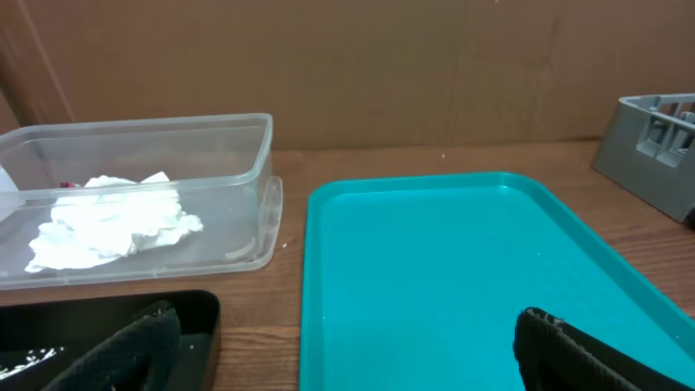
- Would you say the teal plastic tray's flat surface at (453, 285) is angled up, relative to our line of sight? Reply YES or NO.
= YES
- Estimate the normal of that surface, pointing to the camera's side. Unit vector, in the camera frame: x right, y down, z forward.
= x=-0.02, y=-0.86, z=-0.52
